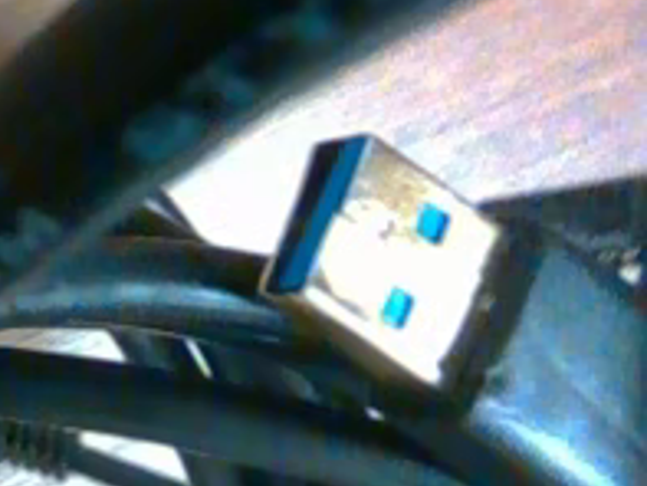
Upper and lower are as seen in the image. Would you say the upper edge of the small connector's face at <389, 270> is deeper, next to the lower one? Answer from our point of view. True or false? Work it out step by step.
Normal (right, down, forward): [0.53, -0.37, -0.76]
Result: true
